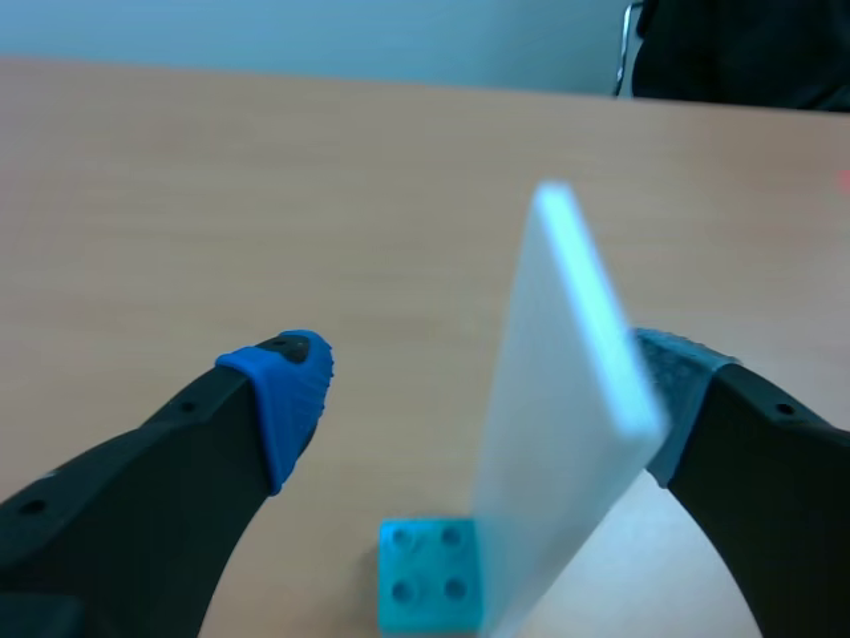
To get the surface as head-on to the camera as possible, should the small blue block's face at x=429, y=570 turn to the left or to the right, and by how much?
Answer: Turn it left by 3°.
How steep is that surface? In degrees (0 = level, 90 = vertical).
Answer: 1°.
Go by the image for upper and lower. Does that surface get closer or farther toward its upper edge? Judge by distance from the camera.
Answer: Farther.
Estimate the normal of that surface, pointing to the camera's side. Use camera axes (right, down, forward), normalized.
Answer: (0.04, -0.65, -0.76)
